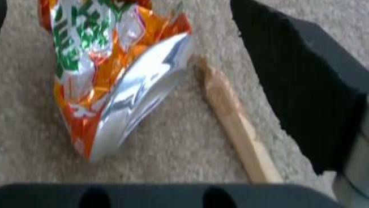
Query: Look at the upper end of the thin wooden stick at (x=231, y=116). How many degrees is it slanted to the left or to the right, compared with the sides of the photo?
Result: 29° to the left
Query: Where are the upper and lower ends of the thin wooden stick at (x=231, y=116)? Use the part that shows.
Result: (x=197, y=55) and (x=271, y=189)
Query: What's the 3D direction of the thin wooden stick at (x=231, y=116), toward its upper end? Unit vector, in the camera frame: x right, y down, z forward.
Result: (-0.53, -0.84, 0.11)
